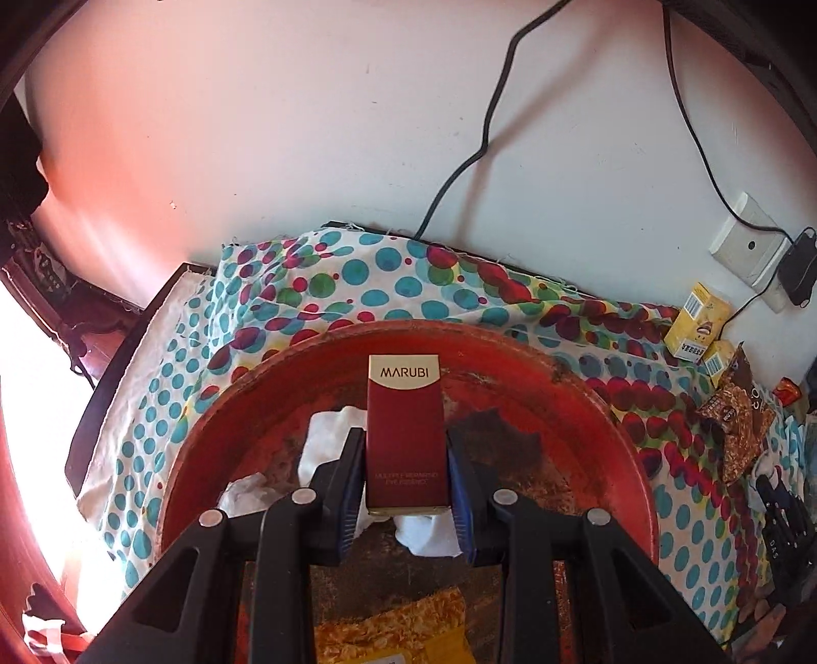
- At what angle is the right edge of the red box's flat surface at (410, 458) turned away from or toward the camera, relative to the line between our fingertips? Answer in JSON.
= {"direction": "none", "degrees": 0}
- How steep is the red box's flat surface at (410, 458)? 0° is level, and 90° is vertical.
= 3°
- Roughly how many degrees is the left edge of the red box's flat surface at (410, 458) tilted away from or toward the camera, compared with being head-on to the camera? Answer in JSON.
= {"direction": "toward", "degrees": 2}
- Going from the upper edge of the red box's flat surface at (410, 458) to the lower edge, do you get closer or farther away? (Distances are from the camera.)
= closer
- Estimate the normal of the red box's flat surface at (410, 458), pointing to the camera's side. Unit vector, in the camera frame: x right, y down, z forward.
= x=0.03, y=-0.59, z=-0.81
